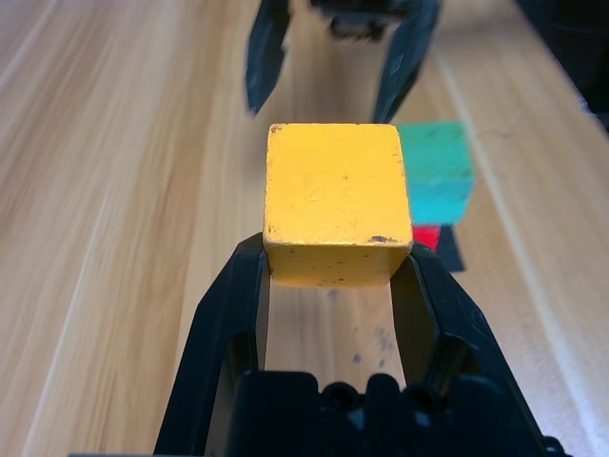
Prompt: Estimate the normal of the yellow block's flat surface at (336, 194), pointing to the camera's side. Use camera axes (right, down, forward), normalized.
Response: [-0.07, -0.38, -0.92]

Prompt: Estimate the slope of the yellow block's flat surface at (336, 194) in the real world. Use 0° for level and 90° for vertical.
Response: 12 degrees

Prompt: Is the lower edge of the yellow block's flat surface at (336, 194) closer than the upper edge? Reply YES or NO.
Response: YES

